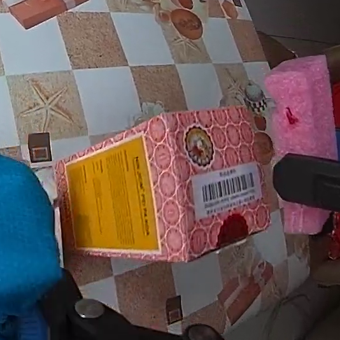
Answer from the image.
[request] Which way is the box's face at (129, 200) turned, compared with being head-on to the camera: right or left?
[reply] Left
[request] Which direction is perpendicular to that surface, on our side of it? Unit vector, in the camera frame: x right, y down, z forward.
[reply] x=-0.74, y=0.11, z=-0.66
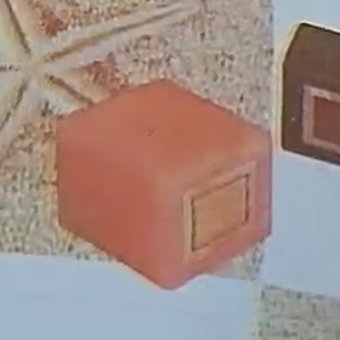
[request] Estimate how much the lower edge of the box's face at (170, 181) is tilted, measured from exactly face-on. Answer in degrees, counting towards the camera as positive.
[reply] 23
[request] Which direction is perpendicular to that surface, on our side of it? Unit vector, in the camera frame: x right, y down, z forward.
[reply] x=0.10, y=-0.40, z=-0.91
